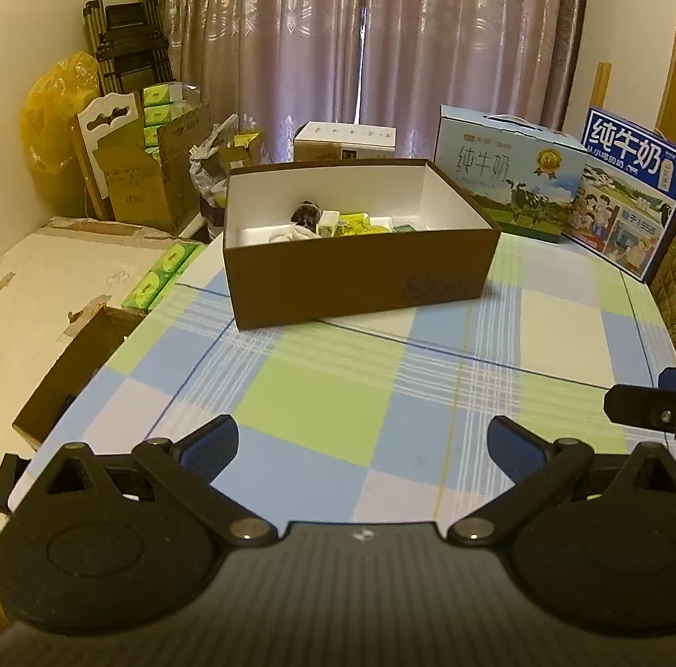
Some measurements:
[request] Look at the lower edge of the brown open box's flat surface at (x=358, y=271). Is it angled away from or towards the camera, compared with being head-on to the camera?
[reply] Away
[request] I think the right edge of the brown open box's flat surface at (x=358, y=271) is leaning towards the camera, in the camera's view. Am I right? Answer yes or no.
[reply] No
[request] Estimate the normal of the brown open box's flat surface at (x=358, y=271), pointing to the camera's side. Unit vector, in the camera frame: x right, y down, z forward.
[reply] [0.22, 0.71, -0.67]
